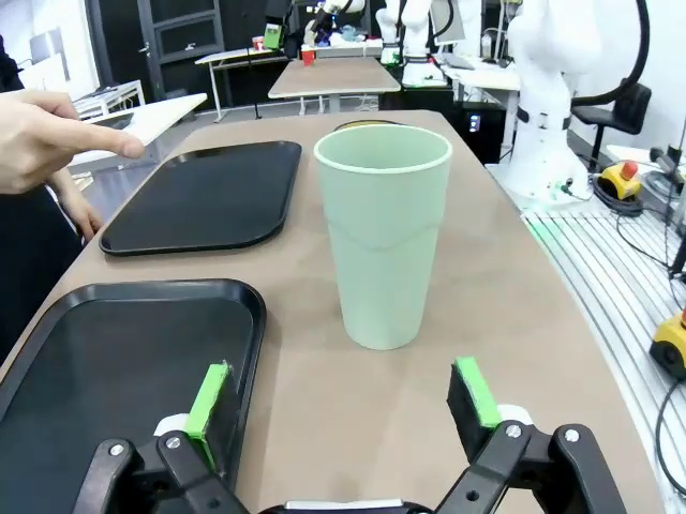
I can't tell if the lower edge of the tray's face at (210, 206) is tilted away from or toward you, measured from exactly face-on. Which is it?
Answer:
toward
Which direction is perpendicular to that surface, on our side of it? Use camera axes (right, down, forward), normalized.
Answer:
[-0.06, -0.80, -0.59]
